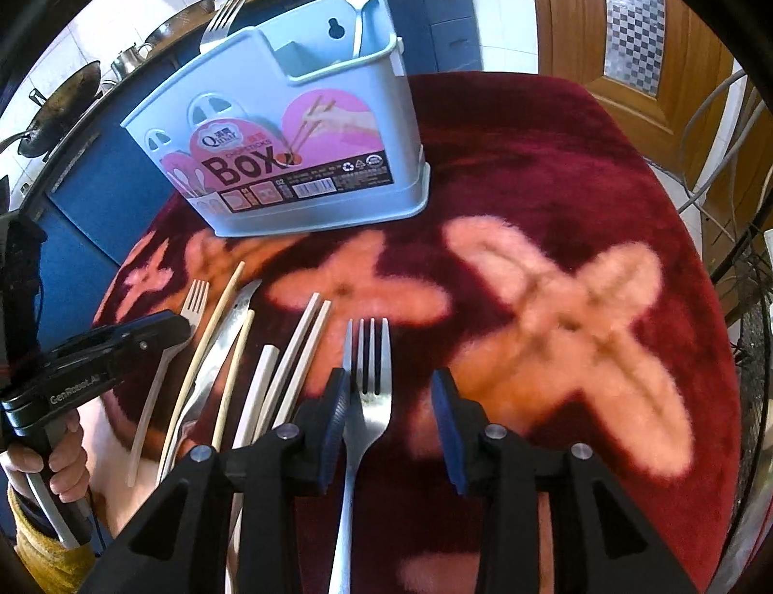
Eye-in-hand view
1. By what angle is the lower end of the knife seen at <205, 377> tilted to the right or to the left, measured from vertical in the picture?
to the left by 26°
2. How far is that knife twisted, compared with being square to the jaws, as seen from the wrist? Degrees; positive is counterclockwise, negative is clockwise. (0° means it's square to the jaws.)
-28
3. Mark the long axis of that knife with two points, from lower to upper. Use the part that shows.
<163, 479> and <259, 279>
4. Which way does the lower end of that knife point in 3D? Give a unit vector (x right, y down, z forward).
[-0.37, 0.83, -0.42]
